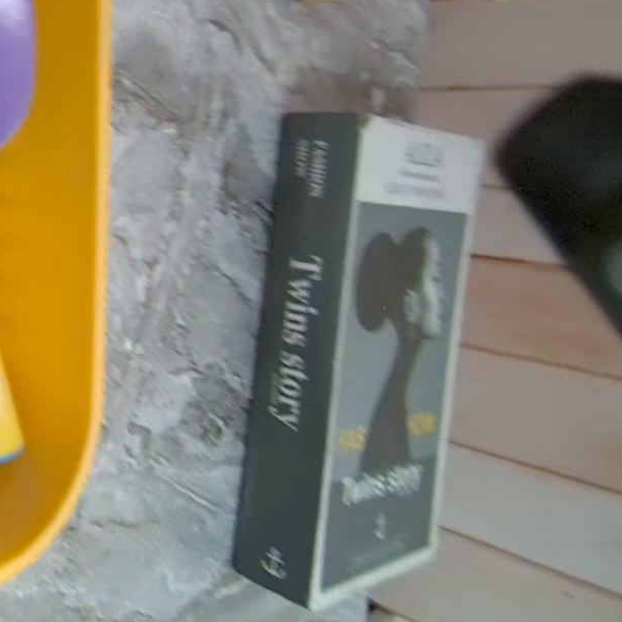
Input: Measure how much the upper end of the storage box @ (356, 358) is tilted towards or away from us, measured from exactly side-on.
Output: towards by 9 deg
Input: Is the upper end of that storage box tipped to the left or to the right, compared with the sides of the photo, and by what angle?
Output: right by 7 deg
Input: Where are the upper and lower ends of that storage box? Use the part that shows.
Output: (384, 115) and (325, 615)
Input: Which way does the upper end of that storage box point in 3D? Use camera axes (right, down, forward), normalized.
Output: [0.15, -0.98, -0.12]
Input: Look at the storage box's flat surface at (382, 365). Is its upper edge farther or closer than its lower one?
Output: closer
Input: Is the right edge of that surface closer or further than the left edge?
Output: further
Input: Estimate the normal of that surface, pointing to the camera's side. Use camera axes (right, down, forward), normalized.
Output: [0.90, 0.18, -0.38]
